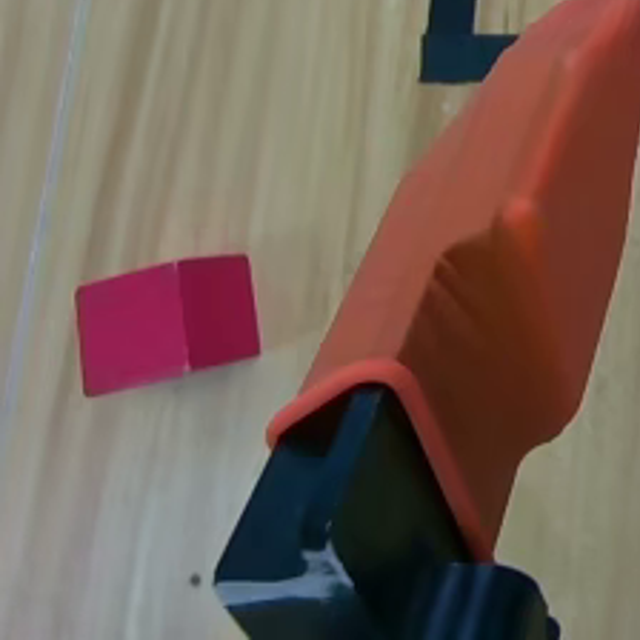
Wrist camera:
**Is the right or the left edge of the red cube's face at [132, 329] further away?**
Left

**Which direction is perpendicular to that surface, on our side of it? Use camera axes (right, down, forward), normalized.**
[-0.52, 0.06, -0.85]

